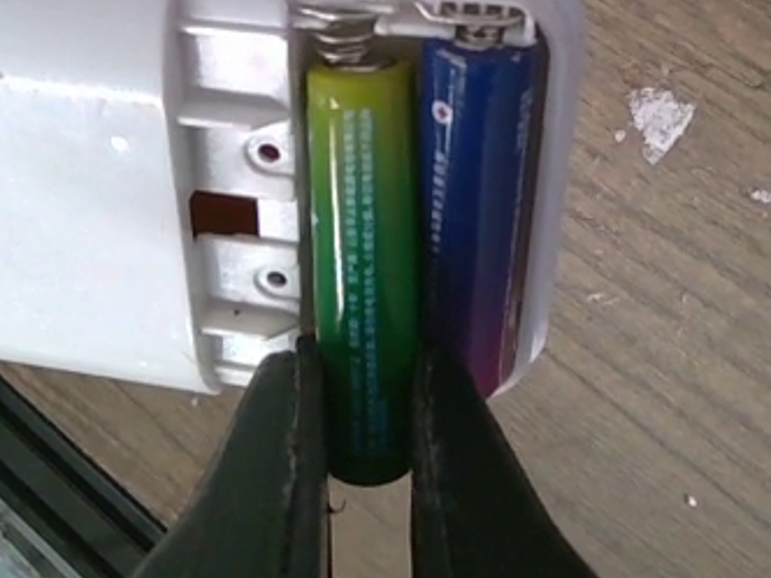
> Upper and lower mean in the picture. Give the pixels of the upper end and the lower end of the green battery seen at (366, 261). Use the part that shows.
(361, 56) and (372, 484)
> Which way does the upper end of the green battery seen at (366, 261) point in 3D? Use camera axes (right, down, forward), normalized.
[-0.01, -0.83, -0.56]
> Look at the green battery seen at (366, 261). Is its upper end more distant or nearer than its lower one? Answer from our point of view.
Nearer.
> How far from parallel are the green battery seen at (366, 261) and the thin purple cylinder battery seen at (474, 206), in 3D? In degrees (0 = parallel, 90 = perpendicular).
2 degrees.
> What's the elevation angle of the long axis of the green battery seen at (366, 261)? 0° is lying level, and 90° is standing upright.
5 degrees.
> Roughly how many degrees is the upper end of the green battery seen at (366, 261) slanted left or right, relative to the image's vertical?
Left by 1 degree.
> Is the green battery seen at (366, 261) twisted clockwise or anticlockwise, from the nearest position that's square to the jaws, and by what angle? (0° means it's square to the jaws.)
0 degrees.
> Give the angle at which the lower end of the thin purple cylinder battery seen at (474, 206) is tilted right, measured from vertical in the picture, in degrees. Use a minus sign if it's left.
-2
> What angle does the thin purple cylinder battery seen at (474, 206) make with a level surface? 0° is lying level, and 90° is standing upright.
7 degrees.
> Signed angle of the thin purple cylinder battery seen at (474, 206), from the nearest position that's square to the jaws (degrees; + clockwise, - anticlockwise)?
0
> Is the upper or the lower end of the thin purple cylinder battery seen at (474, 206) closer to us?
Upper.
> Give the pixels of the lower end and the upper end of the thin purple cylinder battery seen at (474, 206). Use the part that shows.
(466, 394) and (481, 26)
